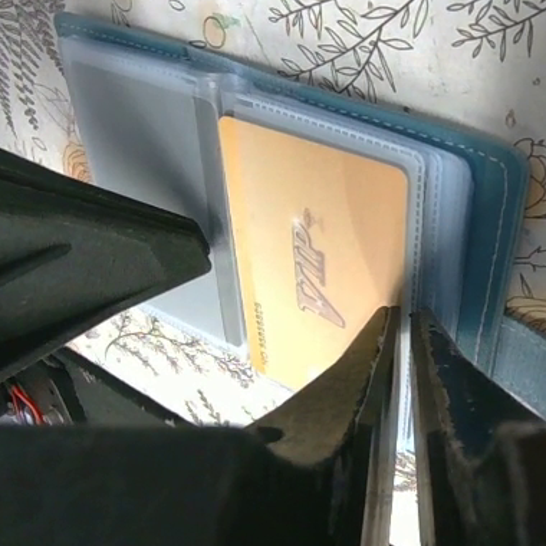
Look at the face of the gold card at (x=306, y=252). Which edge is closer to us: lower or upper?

the upper edge

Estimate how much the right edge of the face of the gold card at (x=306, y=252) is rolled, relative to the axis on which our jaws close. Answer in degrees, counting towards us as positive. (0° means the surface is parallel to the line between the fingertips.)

32

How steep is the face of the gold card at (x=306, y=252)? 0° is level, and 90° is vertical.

3°

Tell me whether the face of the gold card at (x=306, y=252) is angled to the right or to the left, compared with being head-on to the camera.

to the left

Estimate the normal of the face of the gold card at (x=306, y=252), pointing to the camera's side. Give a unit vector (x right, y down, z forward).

[-0.67, 0.47, -0.57]

